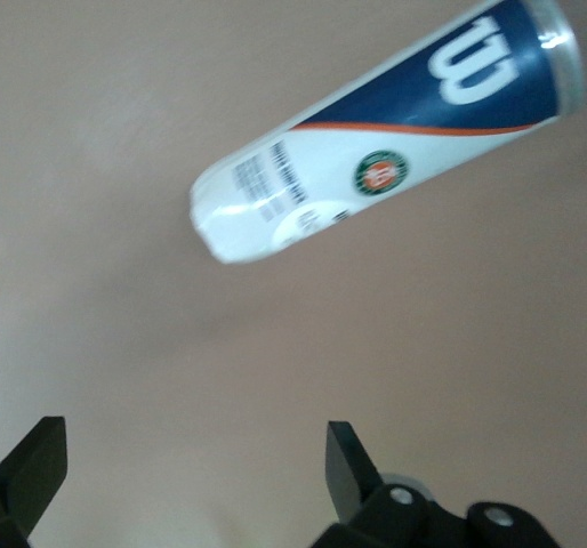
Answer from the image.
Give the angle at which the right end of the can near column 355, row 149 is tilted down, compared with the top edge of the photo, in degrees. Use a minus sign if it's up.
-28

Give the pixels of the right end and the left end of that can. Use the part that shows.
column 572, row 31 and column 198, row 233

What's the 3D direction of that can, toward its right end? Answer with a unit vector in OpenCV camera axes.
[0.87, -0.38, -0.32]

